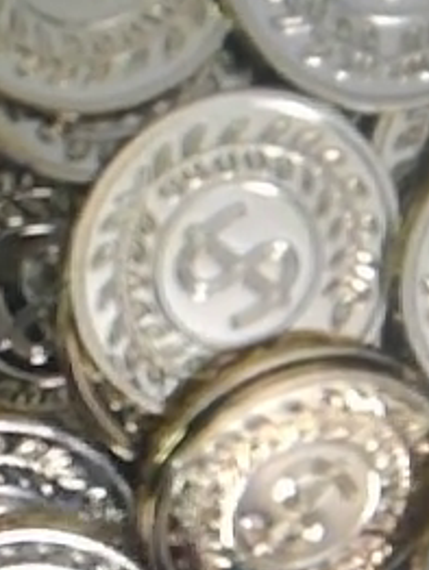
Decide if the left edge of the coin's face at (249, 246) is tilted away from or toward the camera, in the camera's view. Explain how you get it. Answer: Normal (right, down, forward): x=0.34, y=0.11, z=-0.94
Result: Toward.
